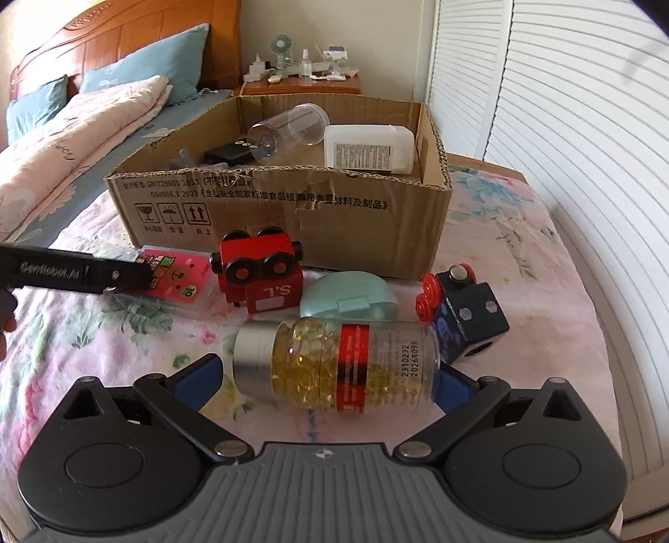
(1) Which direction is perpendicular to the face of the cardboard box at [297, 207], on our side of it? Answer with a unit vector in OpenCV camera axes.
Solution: (-0.17, 0.68, -0.72)
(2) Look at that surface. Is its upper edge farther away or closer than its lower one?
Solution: closer
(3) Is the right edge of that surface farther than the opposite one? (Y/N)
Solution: N
